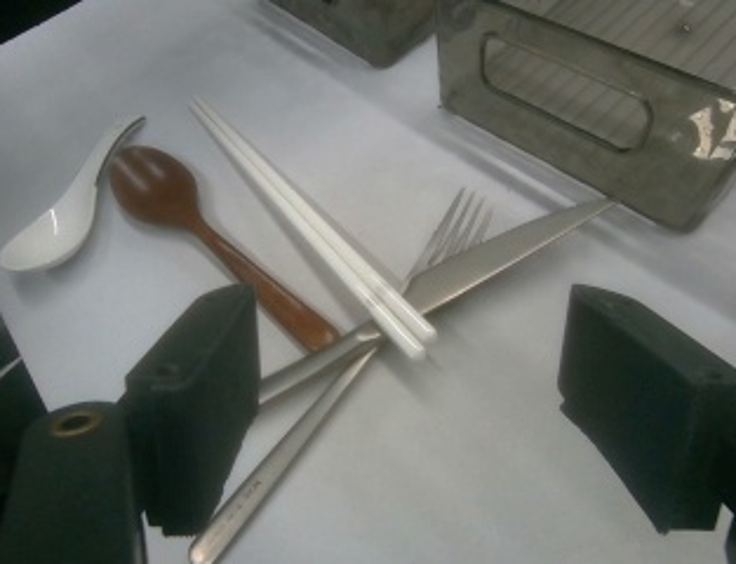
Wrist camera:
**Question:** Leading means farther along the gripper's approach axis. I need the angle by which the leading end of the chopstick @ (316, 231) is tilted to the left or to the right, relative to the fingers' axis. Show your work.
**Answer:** Ends: upper (192, 101); lower (430, 350)
Axis, lower to upper (right, down, forward): x=-0.55, y=-0.58, z=0.60
Fingers: x=-0.01, y=-0.29, z=0.96
Result: left by 36 deg

